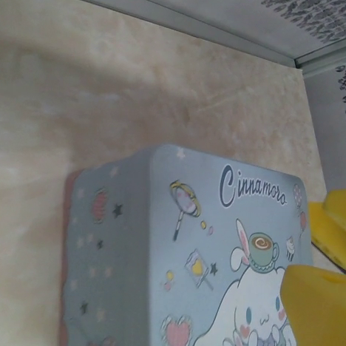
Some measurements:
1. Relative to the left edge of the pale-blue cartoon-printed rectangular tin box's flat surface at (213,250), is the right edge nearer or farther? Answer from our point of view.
farther
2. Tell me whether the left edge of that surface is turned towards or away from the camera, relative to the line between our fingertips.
towards
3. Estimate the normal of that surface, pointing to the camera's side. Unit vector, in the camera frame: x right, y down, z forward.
x=0.74, y=-0.12, z=-0.66
